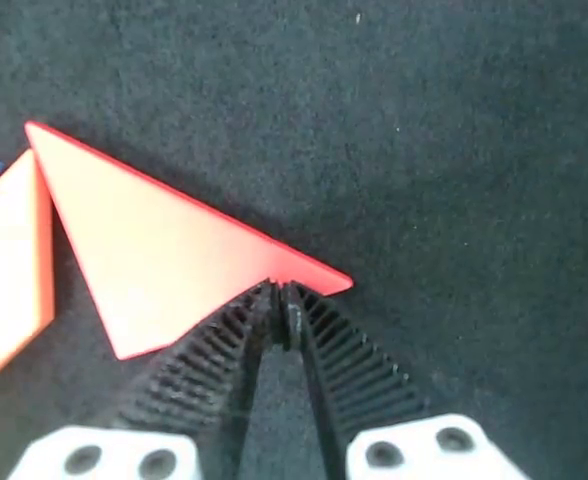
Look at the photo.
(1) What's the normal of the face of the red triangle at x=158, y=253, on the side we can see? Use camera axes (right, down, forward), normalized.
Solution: [-0.04, 0.16, -0.99]
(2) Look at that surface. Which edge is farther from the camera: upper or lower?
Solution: lower
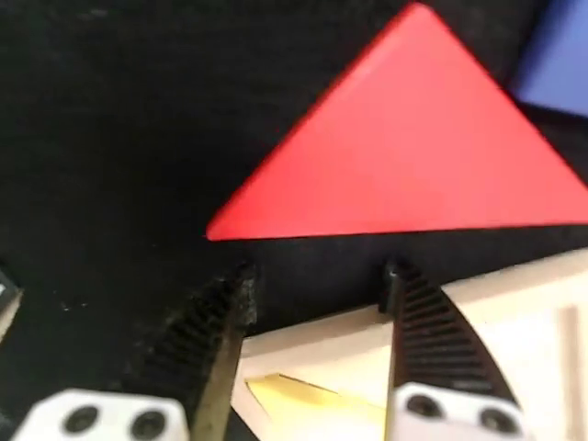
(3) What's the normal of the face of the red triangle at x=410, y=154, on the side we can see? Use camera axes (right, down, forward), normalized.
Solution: [-0.03, 0.57, -0.82]
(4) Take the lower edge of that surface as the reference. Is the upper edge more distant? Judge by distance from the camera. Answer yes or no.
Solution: no
